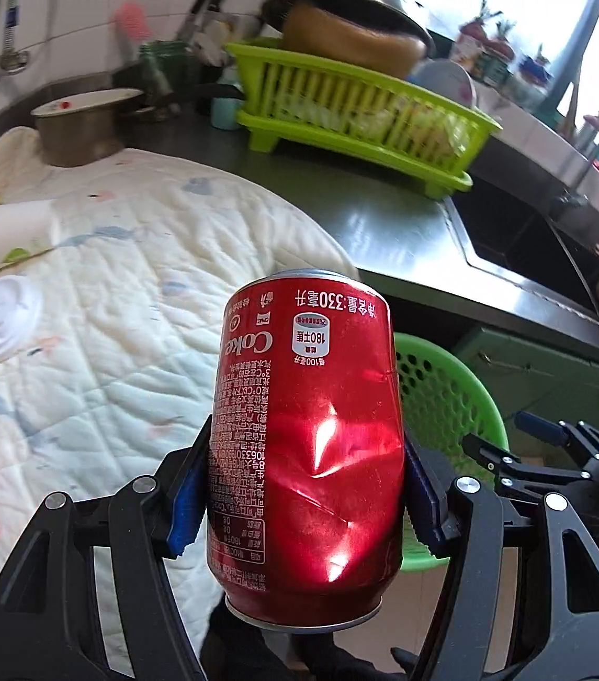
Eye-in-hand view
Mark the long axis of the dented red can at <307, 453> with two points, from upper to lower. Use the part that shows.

<303, 270> and <311, 631>

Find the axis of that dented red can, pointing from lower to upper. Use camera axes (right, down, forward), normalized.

x=-0.01, y=-0.92, z=0.39

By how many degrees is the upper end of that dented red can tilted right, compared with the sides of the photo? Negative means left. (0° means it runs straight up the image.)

-1

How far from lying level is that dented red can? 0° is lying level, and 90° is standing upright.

10°.

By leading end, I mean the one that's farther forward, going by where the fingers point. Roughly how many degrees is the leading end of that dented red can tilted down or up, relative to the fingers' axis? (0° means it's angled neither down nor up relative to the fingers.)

Up by 51°.

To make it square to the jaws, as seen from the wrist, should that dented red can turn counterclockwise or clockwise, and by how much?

Turn it clockwise by 2°.

